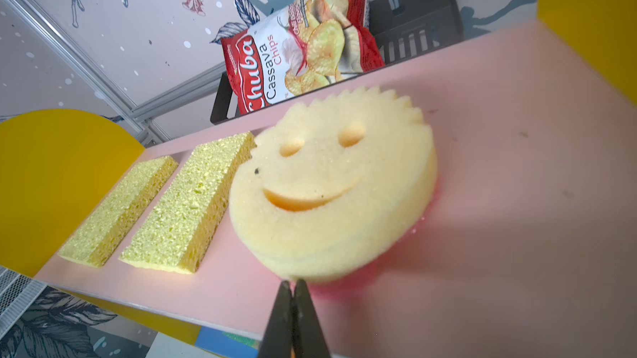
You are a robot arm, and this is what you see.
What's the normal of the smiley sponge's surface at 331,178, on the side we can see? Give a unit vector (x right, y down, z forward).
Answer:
(-0.37, -0.64, -0.67)
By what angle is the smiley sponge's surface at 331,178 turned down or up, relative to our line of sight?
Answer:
up by 43°
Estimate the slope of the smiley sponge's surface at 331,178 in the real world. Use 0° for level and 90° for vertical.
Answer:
2°
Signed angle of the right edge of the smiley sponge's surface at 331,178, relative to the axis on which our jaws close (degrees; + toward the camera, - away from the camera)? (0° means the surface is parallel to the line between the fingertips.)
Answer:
26
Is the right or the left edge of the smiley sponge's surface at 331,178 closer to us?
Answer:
right
